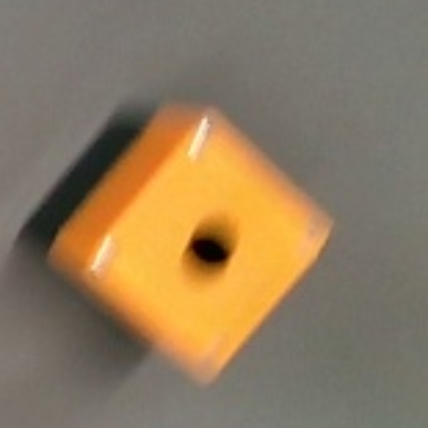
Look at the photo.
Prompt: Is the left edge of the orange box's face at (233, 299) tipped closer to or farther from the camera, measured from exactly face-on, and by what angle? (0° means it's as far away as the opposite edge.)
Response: 36 degrees closer.

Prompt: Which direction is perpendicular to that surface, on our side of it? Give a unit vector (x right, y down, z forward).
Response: x=0.56, y=0.15, z=-0.81

